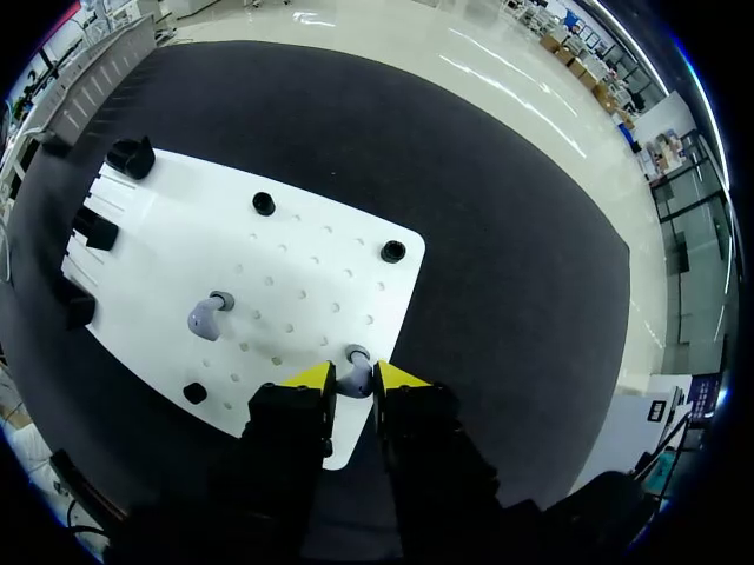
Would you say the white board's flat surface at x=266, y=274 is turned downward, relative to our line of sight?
No.
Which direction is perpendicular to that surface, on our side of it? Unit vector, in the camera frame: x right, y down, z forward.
x=0.22, y=-0.13, z=-0.97
